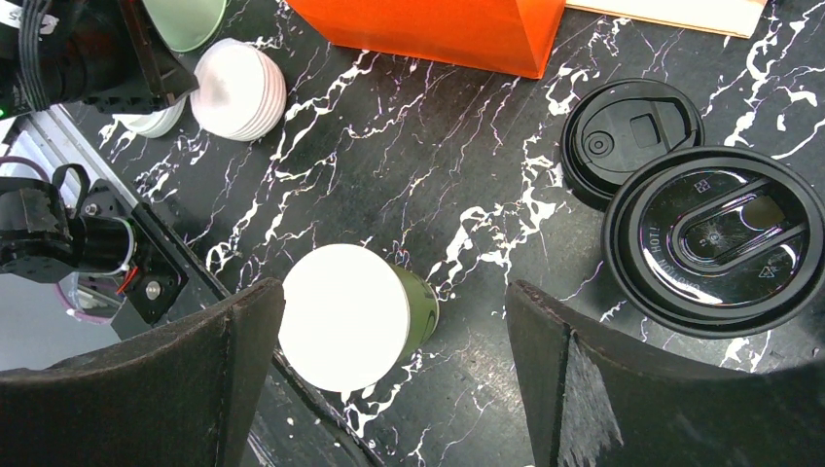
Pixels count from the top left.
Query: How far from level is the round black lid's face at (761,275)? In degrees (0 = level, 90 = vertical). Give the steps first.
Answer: Normal (right, down, forward): [-0.38, -0.14, -0.91]
Up: [-0.36, -0.13, -0.92]
Result: 2 degrees
